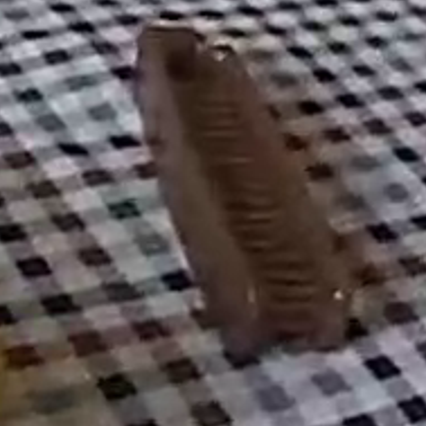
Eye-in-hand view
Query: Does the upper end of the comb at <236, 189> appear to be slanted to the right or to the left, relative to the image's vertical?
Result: left
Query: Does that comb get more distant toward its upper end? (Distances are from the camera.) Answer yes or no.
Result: yes
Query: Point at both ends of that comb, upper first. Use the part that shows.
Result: <158, 18> and <307, 363>
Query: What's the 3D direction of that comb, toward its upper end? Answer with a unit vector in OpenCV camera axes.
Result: [-0.27, -0.63, 0.72]
